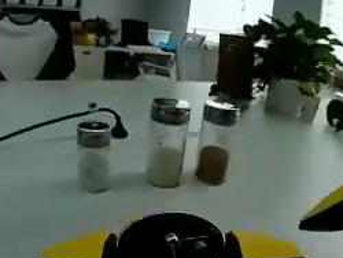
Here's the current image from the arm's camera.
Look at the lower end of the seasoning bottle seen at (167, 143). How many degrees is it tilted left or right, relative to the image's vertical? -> left by 3 deg
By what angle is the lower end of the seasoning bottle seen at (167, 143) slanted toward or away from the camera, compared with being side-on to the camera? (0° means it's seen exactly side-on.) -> away by 22 deg
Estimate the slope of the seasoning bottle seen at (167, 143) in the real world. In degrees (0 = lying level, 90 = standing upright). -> 86 deg
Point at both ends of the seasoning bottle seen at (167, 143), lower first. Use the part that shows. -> (165, 187) and (169, 98)
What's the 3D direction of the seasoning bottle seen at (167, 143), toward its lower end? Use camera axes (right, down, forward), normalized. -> (-0.05, 0.95, 0.32)
